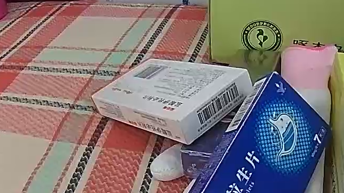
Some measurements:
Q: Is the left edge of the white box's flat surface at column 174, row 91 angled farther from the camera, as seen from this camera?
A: yes
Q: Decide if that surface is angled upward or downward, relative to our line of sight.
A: up
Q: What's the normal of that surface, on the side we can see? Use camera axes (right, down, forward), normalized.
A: [-0.31, -0.85, -0.43]
